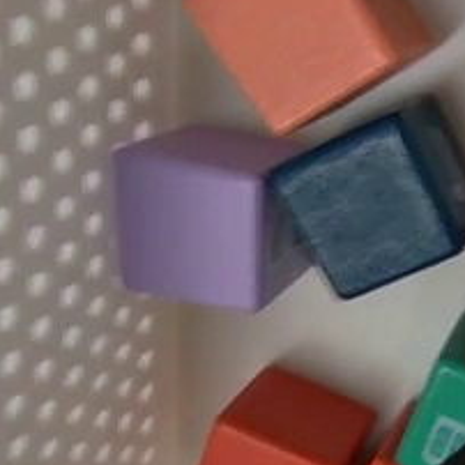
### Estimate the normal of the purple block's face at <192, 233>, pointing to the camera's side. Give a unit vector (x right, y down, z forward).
[-0.48, 0.30, -0.82]

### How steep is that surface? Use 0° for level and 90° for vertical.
4°

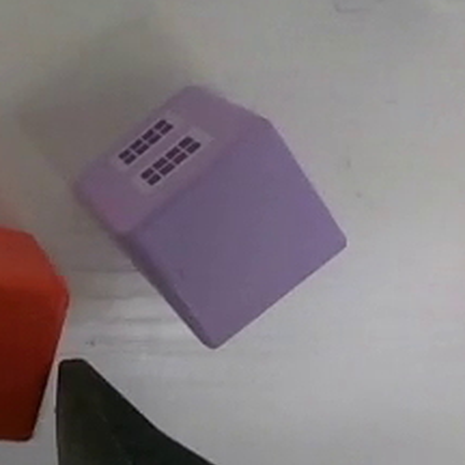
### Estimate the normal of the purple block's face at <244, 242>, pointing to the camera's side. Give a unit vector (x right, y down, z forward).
[0.42, 0.33, -0.85]

